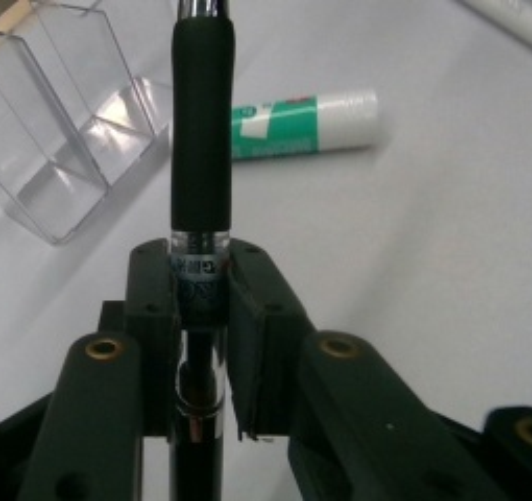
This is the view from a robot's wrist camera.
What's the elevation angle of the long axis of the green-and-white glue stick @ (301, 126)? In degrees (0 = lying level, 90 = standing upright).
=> 1°
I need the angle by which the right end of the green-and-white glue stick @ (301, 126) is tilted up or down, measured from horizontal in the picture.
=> 8° up
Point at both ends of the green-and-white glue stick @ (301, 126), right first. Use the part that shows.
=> (378, 116) and (230, 136)
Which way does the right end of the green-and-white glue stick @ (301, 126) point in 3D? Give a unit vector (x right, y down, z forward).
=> (0.99, -0.05, -0.10)
